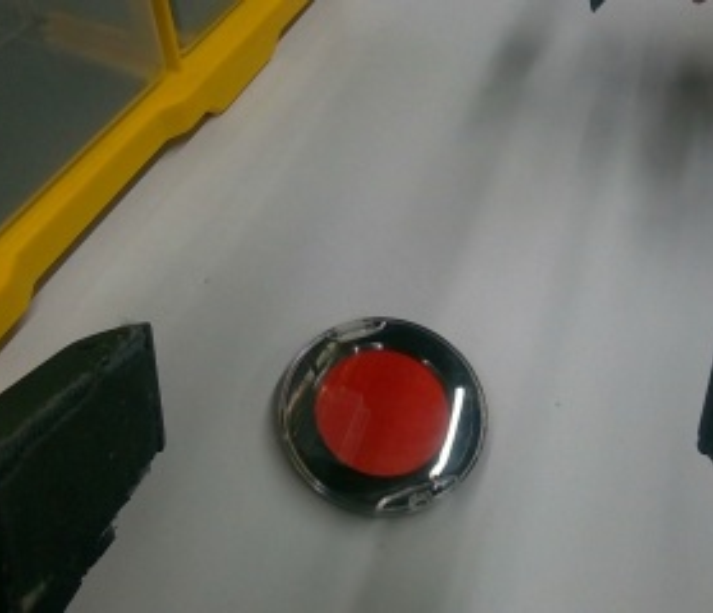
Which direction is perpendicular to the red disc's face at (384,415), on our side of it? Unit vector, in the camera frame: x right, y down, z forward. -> [0.08, -0.54, -0.84]
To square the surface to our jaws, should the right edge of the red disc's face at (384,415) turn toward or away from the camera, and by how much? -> Turn it 7° toward the camera
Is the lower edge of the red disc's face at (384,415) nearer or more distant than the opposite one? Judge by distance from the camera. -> Nearer
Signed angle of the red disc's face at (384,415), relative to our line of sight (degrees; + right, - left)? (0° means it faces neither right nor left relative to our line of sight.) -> 7
